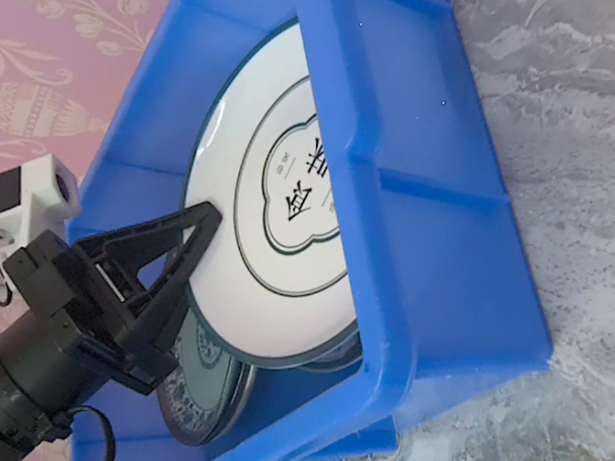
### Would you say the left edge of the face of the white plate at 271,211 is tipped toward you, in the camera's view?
No.

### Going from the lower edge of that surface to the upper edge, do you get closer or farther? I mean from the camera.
Farther.

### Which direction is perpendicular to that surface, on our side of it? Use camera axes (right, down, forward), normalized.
[-0.65, -0.24, -0.72]

